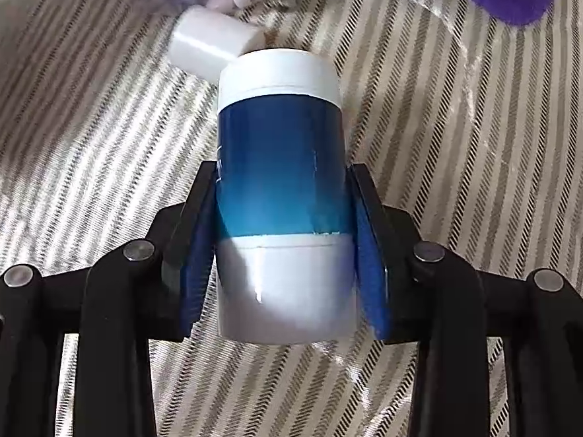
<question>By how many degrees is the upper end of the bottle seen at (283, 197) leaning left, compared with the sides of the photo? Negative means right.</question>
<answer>1</answer>
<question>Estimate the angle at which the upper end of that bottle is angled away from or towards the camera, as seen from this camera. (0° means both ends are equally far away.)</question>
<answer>6 degrees away from the camera</answer>
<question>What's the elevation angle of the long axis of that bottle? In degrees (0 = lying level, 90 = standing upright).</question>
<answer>1 degree</answer>
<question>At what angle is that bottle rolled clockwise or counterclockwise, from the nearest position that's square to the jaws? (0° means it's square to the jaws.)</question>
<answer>2 degrees counterclockwise</answer>
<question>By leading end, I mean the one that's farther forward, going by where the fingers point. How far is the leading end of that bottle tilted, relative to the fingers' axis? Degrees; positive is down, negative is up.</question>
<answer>-52</answer>
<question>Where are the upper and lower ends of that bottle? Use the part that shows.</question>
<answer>(279, 49) and (287, 344)</answer>
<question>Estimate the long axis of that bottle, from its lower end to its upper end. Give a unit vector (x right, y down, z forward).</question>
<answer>(-0.03, -1.00, 0.04)</answer>
